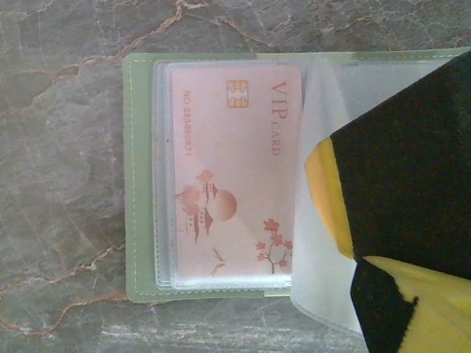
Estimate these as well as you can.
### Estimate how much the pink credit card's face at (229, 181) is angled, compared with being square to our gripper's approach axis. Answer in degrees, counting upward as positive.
28

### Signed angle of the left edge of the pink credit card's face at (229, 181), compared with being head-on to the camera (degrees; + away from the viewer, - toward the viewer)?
-9

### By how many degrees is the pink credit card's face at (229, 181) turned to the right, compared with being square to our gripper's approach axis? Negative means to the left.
2

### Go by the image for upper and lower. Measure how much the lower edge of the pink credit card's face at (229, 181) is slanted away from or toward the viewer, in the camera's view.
away from the viewer by 4 degrees

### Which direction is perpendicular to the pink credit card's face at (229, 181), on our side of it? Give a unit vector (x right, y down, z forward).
(0.18, 0.05, -0.98)

